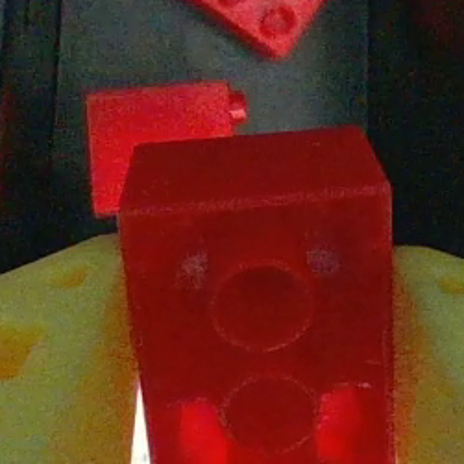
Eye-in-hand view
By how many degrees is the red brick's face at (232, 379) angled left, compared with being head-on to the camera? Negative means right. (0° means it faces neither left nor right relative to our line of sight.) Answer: -2
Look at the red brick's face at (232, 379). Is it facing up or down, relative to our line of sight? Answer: down
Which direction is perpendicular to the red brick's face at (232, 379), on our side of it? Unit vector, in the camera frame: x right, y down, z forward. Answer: [0.03, 0.48, -0.88]
